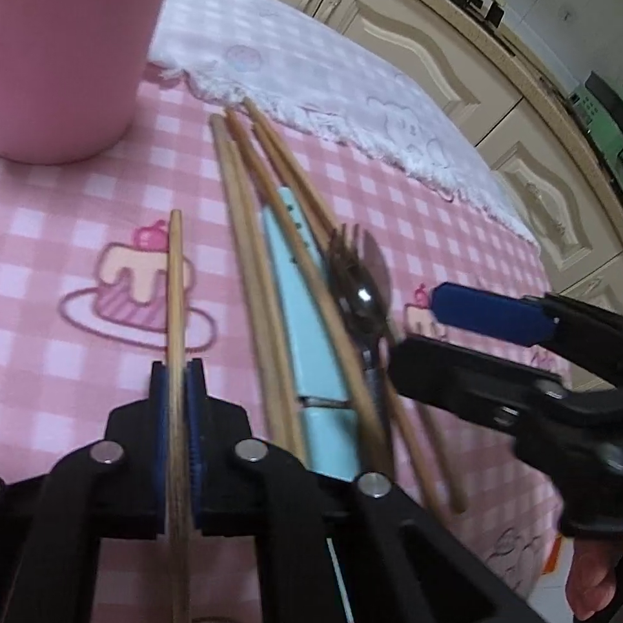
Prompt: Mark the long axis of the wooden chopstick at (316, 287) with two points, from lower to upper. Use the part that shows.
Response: (387, 470) and (224, 110)

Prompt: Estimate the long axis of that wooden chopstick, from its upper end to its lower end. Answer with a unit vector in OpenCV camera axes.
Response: [0.39, 0.89, -0.23]

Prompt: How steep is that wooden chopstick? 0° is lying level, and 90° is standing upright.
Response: 4°

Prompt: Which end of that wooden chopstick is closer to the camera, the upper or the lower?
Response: lower

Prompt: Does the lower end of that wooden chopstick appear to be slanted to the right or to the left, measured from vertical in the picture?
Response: right

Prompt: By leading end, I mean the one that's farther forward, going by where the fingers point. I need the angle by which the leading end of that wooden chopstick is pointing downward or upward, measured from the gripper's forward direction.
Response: 48° up

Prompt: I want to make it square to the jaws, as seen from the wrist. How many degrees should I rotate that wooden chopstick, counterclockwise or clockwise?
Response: turn it 21° CW

